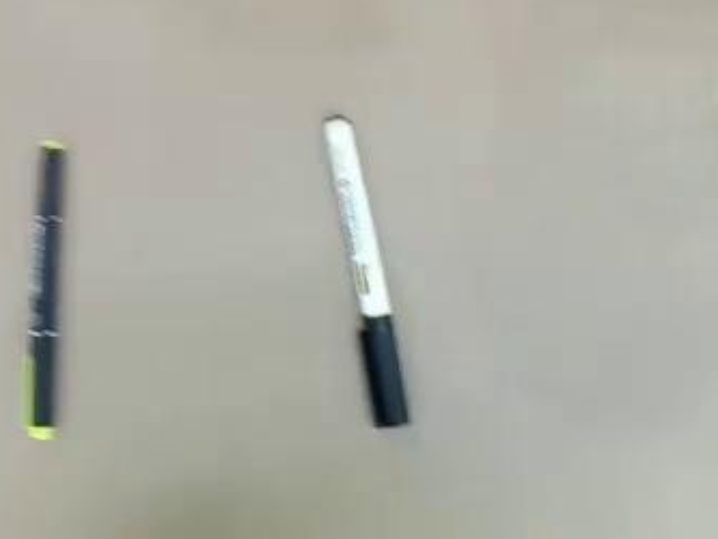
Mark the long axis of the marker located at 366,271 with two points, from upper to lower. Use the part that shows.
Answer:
336,116 and 393,426
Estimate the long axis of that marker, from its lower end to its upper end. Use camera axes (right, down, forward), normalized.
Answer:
x=-0.17, y=-0.98, z=0.09
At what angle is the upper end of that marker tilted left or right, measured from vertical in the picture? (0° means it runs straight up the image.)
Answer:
left by 10 degrees
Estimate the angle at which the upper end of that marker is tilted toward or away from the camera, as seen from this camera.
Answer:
away by 5 degrees
